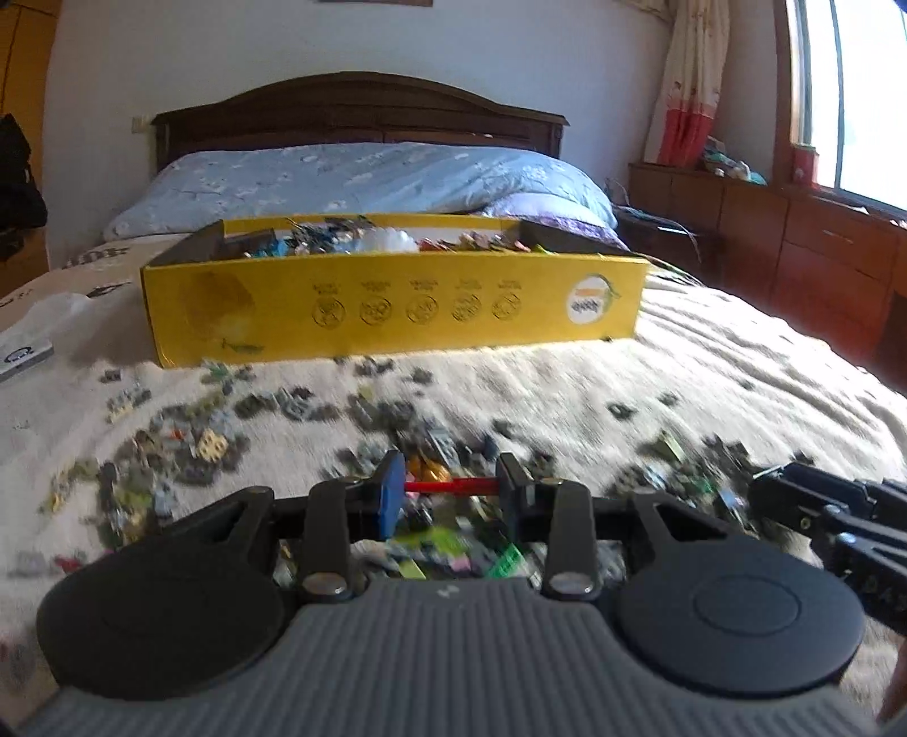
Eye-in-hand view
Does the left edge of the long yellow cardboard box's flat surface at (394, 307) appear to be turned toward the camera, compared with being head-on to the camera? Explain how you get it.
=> Normal (right, down, forward): [0.30, 0.48, -0.82]
Result: yes
